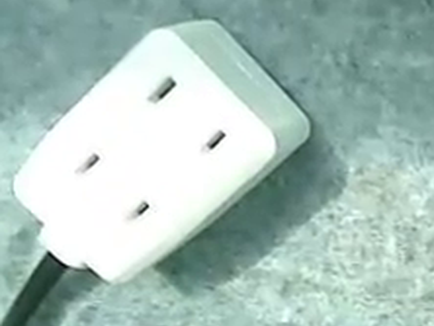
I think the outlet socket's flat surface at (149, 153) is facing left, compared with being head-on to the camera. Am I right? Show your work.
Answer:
Normal (right, down, forward): x=-0.46, y=0.25, z=-0.85
Result: Yes.
